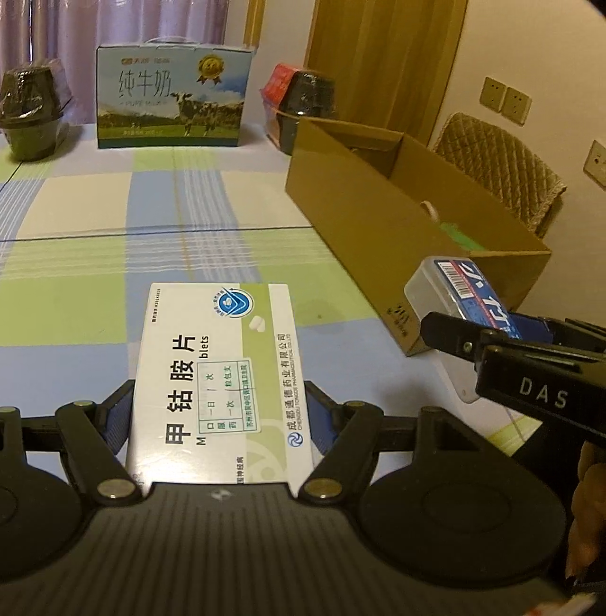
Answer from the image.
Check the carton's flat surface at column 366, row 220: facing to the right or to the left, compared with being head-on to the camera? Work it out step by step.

Normal (right, down, forward): (-0.89, 0.14, -0.44)
Result: Left

